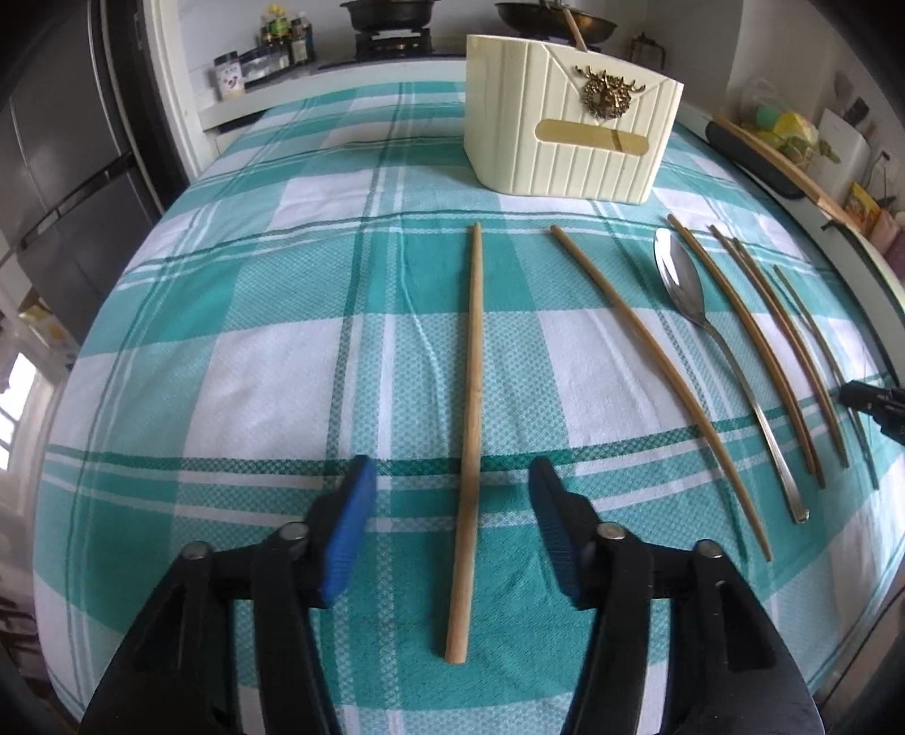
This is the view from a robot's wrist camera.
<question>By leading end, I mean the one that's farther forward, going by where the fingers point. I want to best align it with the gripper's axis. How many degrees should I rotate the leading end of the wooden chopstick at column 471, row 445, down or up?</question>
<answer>turn it 42 degrees down</answer>
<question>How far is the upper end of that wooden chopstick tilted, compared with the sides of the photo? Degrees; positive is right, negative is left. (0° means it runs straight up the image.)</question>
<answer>3</answer>
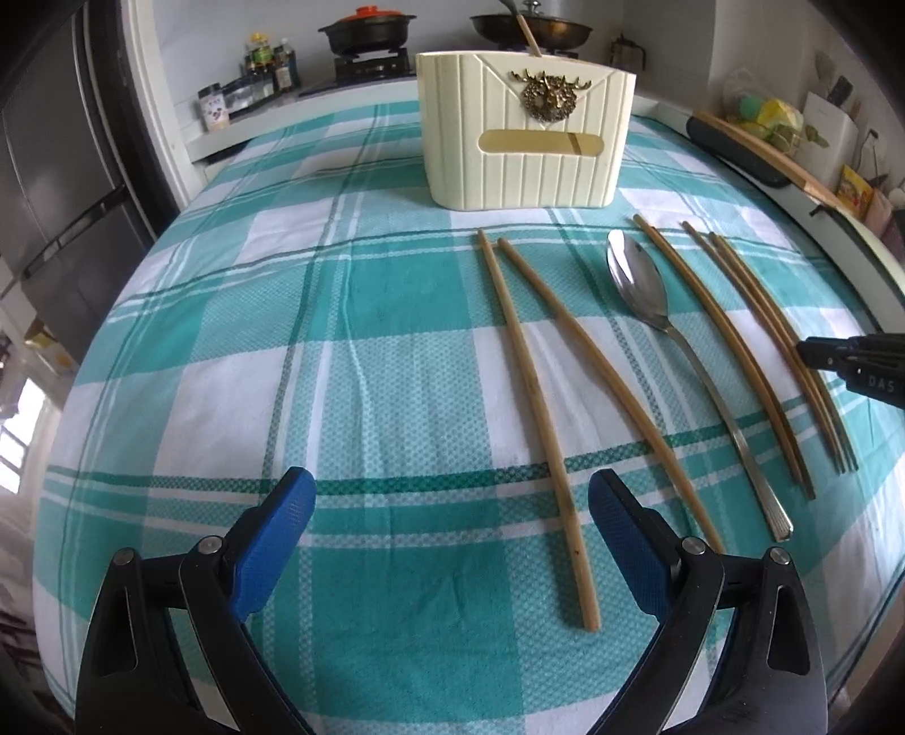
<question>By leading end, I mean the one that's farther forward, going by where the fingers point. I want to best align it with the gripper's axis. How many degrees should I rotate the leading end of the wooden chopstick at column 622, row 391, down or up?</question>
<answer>turn it 38 degrees down</answer>
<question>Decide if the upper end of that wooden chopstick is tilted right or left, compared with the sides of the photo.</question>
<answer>left</answer>
